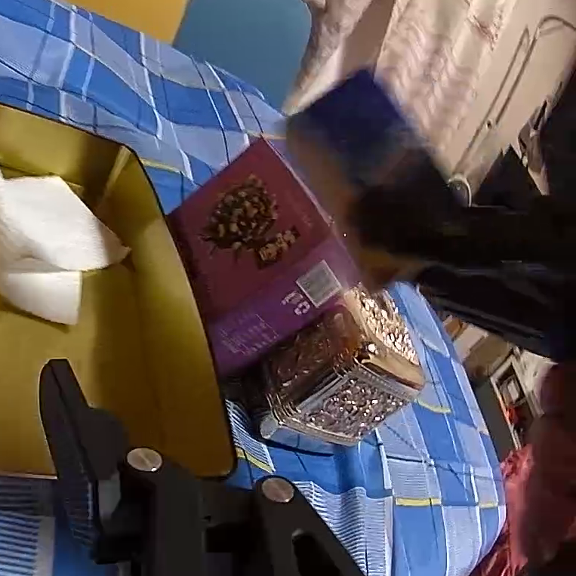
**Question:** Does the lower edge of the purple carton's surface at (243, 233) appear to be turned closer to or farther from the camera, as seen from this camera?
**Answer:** Closer to the camera

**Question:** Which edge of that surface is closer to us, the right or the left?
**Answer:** The right edge

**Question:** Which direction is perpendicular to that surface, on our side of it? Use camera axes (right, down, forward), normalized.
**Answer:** (-0.40, -0.42, -0.81)

